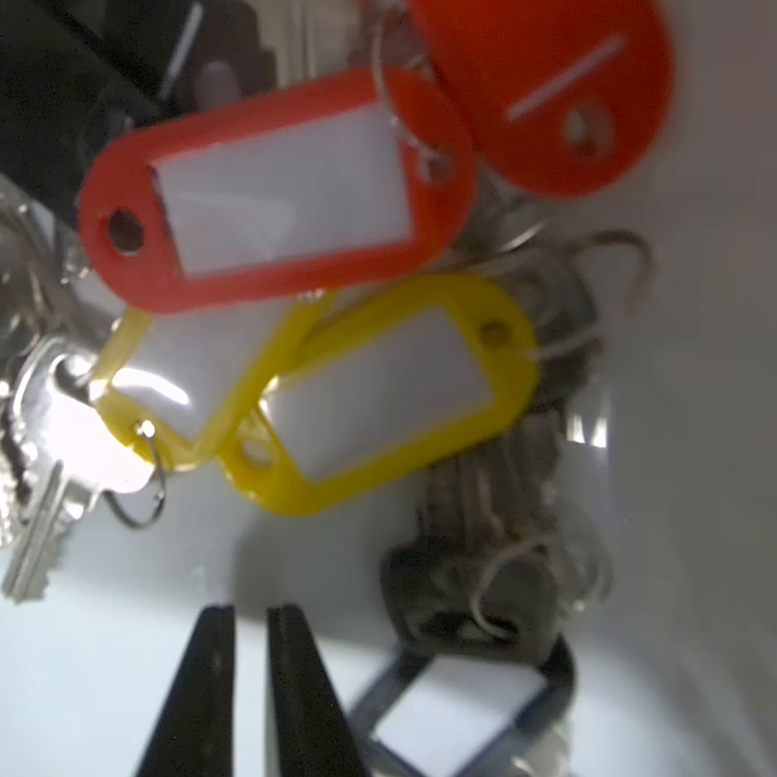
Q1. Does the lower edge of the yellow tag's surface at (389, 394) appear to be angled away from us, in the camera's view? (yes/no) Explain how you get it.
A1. Normal (right, down, forward): [0.04, 0.42, -0.91]
Result: Yes.

